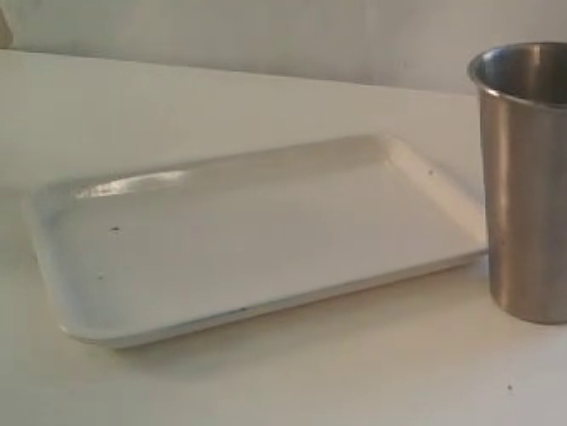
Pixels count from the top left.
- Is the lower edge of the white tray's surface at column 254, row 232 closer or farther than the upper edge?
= Closer
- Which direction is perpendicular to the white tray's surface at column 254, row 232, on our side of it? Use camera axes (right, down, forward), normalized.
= x=-0.09, y=-0.89, z=-0.45
